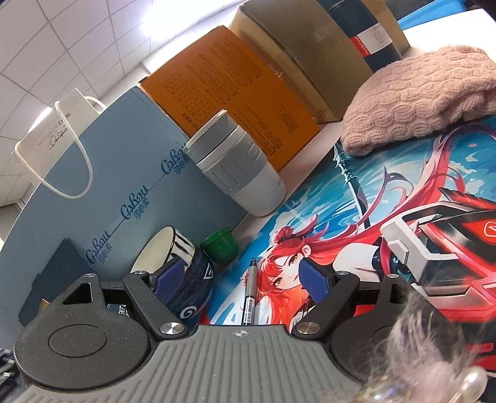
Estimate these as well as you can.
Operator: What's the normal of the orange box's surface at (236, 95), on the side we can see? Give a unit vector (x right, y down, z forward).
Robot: (0.26, 0.16, -0.95)
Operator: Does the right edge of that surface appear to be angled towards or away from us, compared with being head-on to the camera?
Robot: away
